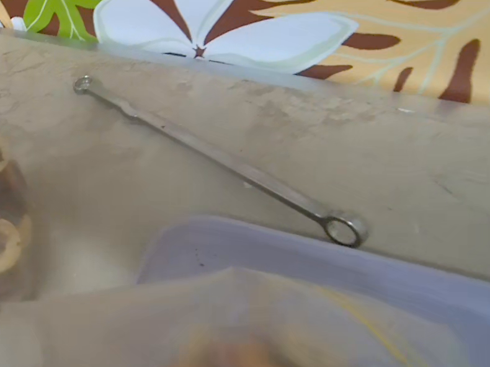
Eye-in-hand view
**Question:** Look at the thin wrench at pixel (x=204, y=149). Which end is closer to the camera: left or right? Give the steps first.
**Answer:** Ends: right (x=367, y=237); left (x=76, y=79)
Axis, left to right (right, down, forward): x=0.80, y=0.48, z=-0.36
Result: right

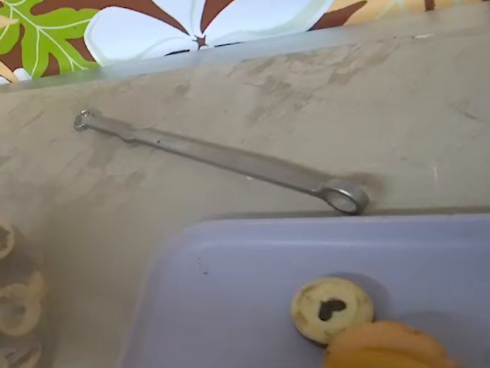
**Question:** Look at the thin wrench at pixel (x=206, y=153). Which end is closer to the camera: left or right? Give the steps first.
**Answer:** Ends: right (x=370, y=198); left (x=75, y=117)
Axis, left to right (right, down, forward): x=0.77, y=0.27, z=-0.58
Result: right

